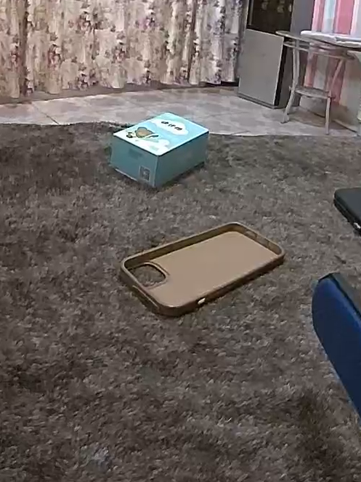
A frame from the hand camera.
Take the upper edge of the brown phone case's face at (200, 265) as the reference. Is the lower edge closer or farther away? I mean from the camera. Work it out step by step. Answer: Normal (right, down, forward): x=0.09, y=-0.85, z=-0.51
Result: Closer
